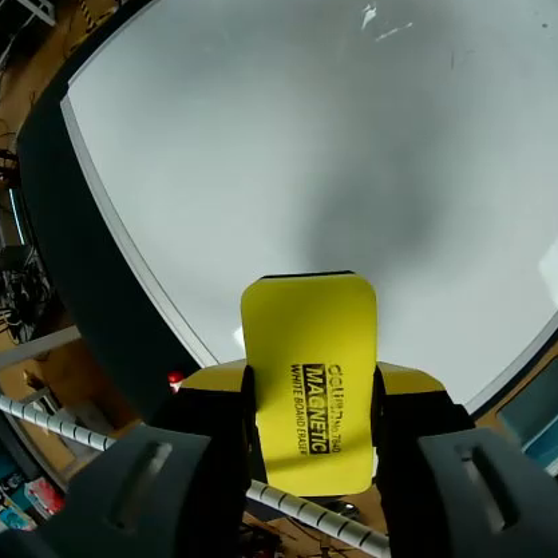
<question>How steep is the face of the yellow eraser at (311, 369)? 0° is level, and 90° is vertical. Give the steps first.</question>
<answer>Normal (right, down, forward): (-0.15, 0.07, -0.99)
Up: (-0.17, 0.15, -0.97)
Result: 5 deg</answer>
